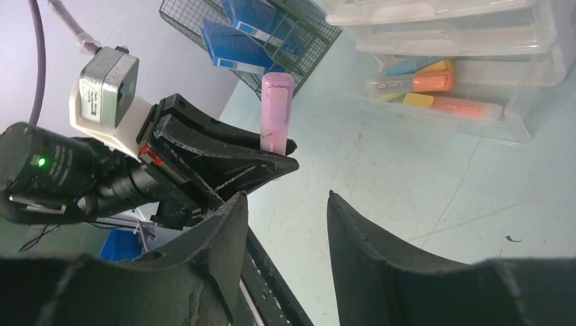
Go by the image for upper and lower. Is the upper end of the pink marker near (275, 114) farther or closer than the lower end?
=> Closer.
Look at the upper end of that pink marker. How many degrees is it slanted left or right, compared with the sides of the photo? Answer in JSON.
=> {"direction": "right", "degrees": 4}
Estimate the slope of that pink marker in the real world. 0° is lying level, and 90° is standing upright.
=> 37 degrees.
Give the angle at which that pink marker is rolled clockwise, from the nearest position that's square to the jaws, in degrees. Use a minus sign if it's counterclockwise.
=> 5
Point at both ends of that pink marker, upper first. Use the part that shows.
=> (278, 72) and (273, 154)
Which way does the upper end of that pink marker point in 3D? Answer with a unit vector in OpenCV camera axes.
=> x=0.08, y=-0.65, z=-0.76
